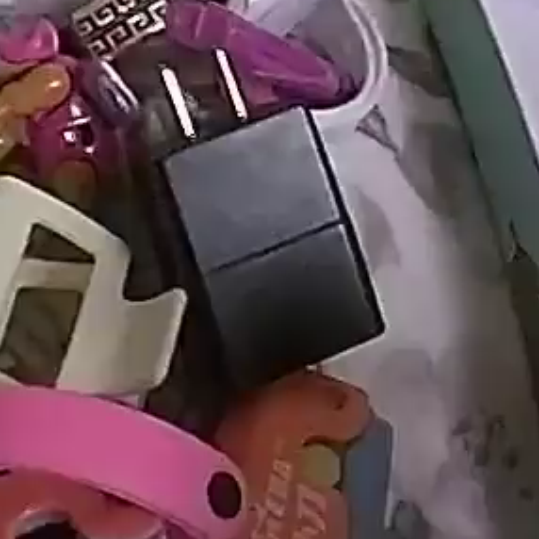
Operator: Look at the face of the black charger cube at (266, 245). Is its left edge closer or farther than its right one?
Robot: Closer
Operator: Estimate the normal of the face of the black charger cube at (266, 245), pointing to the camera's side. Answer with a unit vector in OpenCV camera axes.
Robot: (0.28, 0.05, -0.96)
